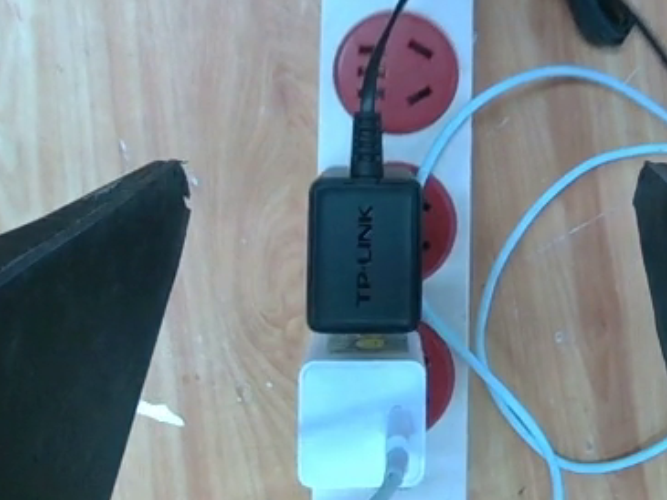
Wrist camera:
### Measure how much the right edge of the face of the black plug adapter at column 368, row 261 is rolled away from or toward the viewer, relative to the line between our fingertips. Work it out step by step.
Normal (right, down, forward): [-0.09, 0.14, -0.99]
Line between the fingertips: [0.99, 0.02, -0.13]
Result: 2 degrees away.

